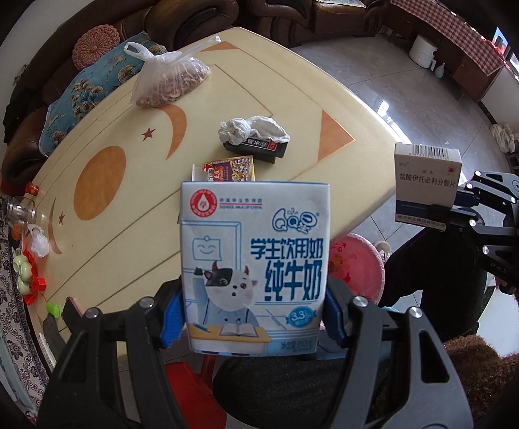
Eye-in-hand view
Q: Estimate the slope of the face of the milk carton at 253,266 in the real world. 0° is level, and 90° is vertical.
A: 18 deg
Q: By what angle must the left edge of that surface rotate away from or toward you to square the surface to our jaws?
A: turn it away from me by 1 deg
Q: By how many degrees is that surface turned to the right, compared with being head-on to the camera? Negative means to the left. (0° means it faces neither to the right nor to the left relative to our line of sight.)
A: 1
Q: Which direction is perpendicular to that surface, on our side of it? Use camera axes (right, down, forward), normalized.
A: (0.05, 0.01, -1.00)
